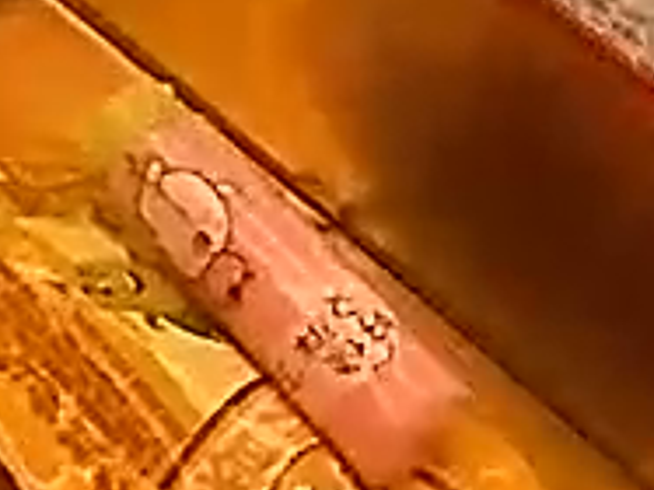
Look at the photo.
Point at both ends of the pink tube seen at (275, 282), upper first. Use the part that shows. (114, 108) and (435, 458)
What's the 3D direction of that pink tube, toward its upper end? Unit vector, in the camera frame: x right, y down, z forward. [-0.64, -0.67, 0.37]
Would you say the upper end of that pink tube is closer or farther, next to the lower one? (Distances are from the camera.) Farther.
